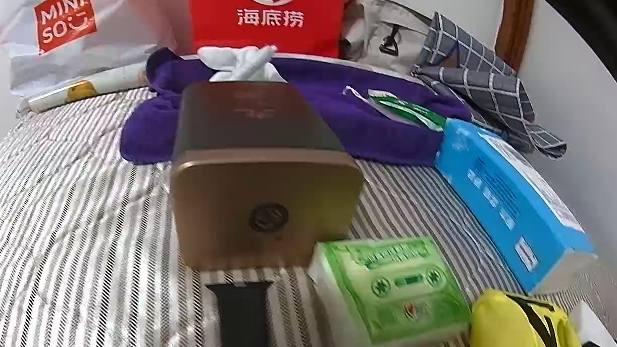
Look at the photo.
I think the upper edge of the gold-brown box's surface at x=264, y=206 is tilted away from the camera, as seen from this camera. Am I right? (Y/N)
N
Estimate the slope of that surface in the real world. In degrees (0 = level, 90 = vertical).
87°
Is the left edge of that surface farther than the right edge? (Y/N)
N
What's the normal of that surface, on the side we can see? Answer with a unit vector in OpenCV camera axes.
x=0.25, y=0.51, z=-0.82
